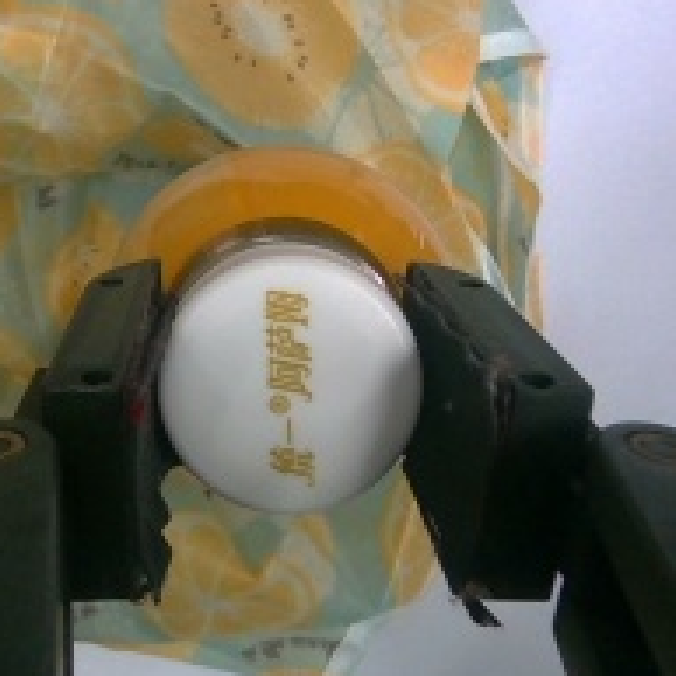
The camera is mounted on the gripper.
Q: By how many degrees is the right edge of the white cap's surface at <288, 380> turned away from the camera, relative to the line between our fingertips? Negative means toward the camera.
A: -3
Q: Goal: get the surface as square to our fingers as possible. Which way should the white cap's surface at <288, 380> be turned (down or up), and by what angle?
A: Turn it down by 6°
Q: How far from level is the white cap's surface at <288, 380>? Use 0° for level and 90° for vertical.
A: 4°
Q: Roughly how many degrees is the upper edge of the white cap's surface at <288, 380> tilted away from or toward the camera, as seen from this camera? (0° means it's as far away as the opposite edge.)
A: Toward by 17°
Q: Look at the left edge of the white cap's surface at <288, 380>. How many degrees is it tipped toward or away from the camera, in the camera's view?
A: Toward by 3°
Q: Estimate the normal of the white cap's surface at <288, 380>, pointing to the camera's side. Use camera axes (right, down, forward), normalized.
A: [0.11, 0.24, -0.96]
